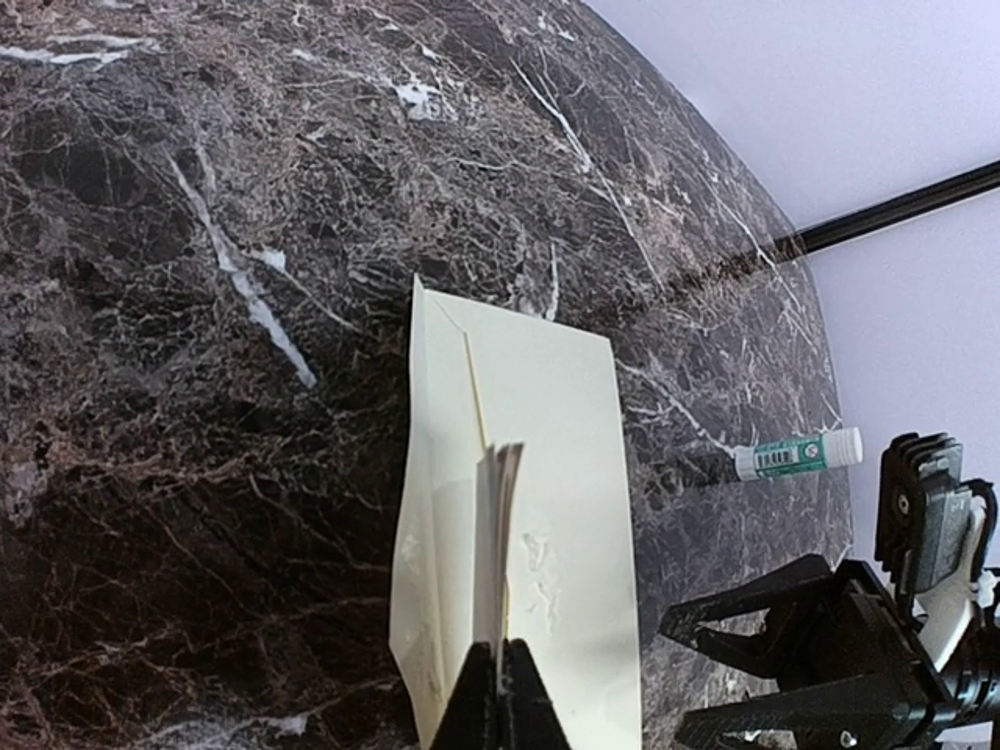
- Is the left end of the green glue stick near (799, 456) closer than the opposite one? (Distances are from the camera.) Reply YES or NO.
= NO
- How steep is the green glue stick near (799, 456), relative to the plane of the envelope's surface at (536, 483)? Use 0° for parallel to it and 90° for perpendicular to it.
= 89 degrees
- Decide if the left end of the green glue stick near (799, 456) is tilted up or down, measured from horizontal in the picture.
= down
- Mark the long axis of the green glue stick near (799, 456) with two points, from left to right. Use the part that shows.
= (736, 467) and (861, 444)
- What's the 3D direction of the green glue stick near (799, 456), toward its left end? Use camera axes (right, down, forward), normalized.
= (-0.67, 0.23, 0.71)
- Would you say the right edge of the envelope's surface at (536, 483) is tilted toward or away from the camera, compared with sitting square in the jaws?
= away
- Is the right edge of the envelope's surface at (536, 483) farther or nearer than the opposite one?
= farther
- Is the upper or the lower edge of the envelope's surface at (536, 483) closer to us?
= lower
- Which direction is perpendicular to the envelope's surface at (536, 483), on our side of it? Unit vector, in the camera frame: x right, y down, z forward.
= (0.67, -0.24, -0.70)
